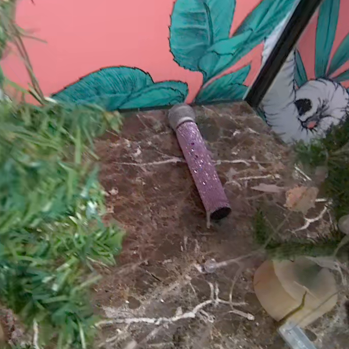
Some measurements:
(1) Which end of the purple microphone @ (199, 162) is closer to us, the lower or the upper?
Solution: The lower end.
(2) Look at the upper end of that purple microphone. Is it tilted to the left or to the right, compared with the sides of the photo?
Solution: To the left.
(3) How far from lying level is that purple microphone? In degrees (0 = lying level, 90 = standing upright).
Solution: 3 degrees.
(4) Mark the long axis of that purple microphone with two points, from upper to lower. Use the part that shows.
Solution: (175, 105) and (222, 219)
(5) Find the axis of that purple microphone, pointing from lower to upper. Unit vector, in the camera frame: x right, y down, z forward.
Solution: [-0.29, -0.75, 0.60]
